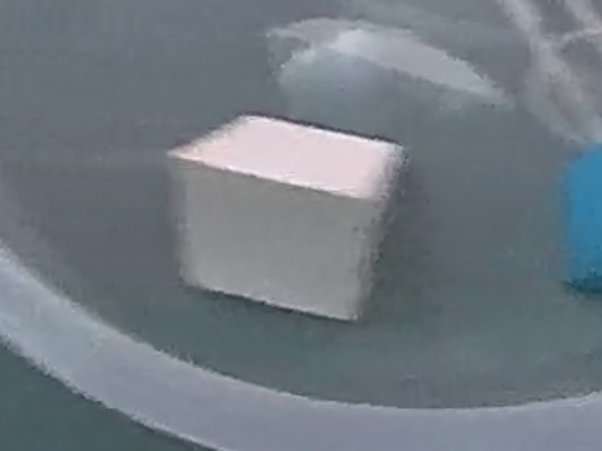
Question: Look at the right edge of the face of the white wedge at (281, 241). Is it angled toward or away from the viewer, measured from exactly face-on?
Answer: Toward.

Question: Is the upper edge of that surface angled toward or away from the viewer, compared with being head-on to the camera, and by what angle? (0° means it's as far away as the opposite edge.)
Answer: Toward by 51°.

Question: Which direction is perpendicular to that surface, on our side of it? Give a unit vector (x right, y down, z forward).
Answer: x=-0.22, y=0.75, z=-0.63

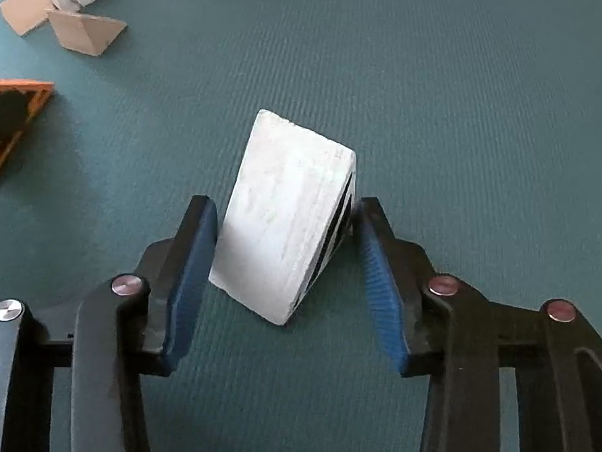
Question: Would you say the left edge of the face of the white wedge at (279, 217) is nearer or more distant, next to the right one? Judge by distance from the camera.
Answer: More distant.

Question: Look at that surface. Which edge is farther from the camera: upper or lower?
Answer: Lower.

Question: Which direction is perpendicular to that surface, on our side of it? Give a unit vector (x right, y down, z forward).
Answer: x=-0.39, y=0.24, z=-0.89

